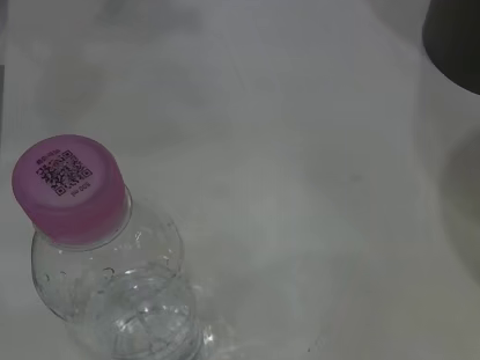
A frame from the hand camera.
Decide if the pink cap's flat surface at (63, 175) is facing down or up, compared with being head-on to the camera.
Up.
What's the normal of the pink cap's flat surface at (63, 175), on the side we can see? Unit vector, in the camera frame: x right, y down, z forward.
x=0.05, y=-0.60, z=-0.80
